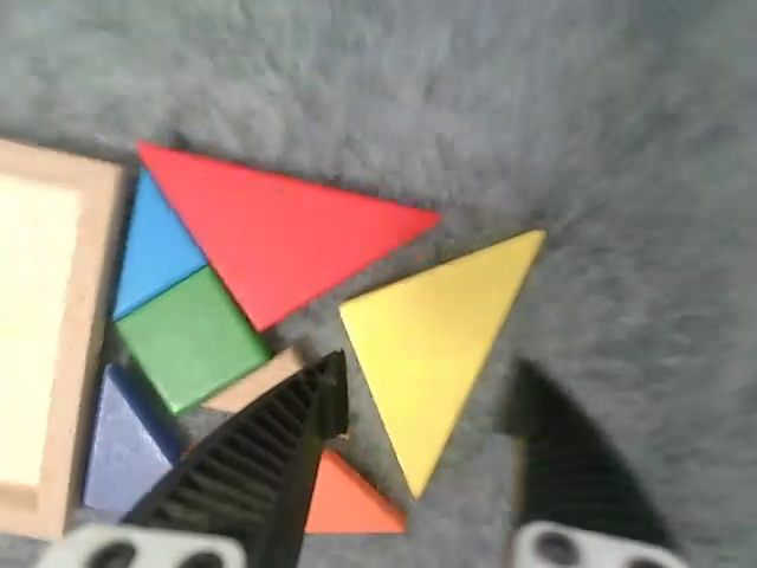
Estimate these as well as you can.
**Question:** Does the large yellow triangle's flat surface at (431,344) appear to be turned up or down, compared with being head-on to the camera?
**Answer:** down

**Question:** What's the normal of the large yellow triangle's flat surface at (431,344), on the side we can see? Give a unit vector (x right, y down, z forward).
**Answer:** x=0.03, y=0.11, z=-0.99

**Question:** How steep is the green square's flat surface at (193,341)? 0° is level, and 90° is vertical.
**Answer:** 2°

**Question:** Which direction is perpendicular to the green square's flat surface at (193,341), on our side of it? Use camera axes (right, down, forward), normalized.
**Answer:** x=0.02, y=0.08, z=-1.00

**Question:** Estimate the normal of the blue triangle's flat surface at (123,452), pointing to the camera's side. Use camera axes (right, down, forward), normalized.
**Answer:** x=0.02, y=0.12, z=-0.99

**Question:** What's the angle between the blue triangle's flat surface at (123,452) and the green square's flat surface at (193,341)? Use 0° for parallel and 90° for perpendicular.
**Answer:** 2°

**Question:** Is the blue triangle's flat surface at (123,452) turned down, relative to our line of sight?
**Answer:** yes

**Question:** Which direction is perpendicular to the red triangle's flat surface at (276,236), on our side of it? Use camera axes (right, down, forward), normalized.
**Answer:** x=0.02, y=0.12, z=-0.99

